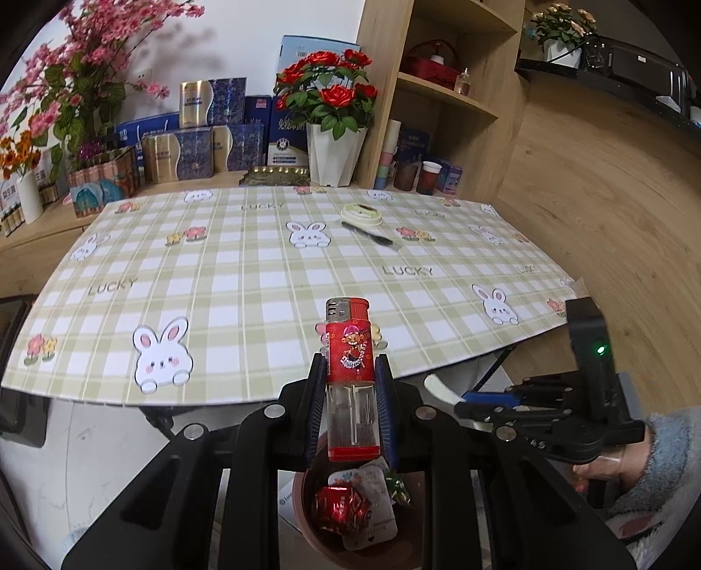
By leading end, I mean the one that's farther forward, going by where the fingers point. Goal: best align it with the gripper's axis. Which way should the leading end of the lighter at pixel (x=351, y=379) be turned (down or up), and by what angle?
Turn it down by 43°.

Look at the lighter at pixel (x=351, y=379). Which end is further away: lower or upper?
The upper end.

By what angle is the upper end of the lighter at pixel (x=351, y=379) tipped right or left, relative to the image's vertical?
Left by 5°.

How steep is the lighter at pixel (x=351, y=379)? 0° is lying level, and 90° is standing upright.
18°.

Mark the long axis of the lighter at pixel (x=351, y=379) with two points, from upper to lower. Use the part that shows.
(x=345, y=297) and (x=358, y=461)

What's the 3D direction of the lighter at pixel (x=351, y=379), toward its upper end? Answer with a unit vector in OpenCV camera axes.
x=-0.08, y=-0.84, z=0.54

